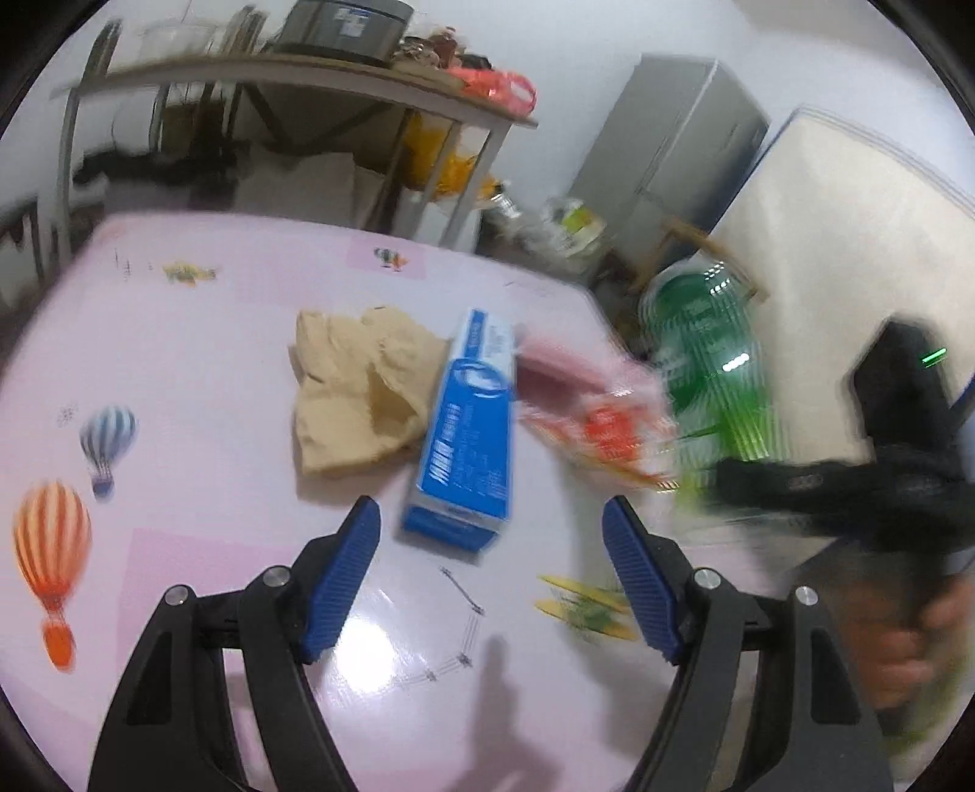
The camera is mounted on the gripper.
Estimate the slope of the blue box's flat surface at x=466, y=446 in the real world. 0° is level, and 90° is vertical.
1 degree.
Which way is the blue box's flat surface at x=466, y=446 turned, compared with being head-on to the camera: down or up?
Up.
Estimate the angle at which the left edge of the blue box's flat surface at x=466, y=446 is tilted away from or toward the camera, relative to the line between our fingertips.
21 degrees toward.
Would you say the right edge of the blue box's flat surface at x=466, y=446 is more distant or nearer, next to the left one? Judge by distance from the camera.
More distant.
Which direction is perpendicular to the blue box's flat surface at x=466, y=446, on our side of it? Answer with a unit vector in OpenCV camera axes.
[0.37, -0.71, -0.60]
